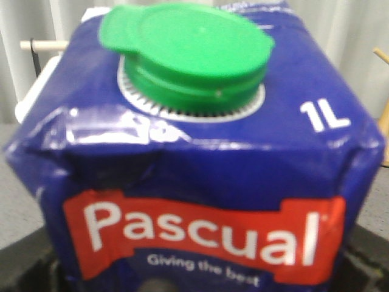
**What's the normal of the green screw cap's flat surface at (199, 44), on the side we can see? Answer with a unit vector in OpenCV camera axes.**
[0.08, -0.63, -0.77]

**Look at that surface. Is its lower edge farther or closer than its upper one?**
closer

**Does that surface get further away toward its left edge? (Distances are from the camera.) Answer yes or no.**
no

